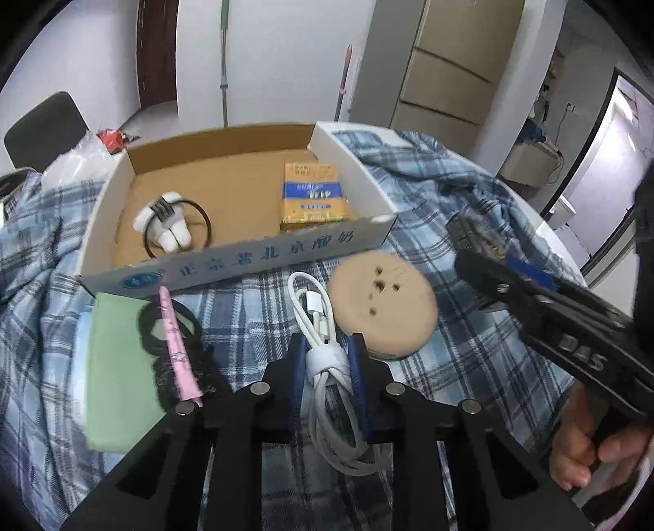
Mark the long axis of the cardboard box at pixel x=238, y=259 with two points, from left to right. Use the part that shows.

x=84, y=296 and x=399, y=231

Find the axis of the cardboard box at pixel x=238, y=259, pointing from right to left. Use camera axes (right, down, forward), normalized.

x=-0.90, y=0.19, z=-0.38

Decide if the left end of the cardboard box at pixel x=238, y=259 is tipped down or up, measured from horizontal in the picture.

down

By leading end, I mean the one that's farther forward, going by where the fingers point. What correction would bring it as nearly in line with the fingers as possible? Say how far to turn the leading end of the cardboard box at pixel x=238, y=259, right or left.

turn it 66 degrees left

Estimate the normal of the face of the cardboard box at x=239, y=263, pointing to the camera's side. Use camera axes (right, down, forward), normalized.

x=0.38, y=0.77, z=-0.51

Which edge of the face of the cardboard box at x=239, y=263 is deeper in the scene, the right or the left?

right

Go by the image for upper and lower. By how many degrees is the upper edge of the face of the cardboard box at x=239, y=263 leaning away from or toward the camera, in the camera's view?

51 degrees toward

